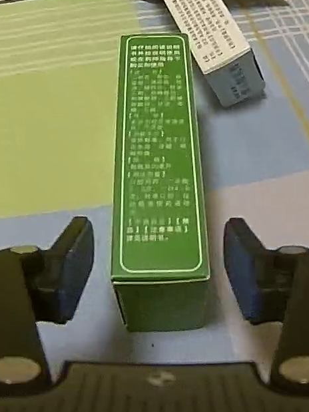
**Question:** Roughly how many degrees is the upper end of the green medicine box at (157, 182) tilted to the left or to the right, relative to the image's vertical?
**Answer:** 0°

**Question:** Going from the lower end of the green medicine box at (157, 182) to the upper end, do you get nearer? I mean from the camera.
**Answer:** no

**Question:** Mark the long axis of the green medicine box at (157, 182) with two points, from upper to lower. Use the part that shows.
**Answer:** (157, 34) and (157, 330)

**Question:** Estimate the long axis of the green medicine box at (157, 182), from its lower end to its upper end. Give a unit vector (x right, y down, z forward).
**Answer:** x=0.00, y=-0.89, z=0.46

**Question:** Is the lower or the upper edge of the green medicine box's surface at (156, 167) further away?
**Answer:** the upper edge

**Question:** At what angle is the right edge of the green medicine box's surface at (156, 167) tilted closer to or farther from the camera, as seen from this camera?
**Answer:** closer to the camera by 2°

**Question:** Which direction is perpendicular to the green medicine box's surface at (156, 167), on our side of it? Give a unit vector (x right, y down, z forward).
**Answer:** x=-0.03, y=-0.48, z=-0.88

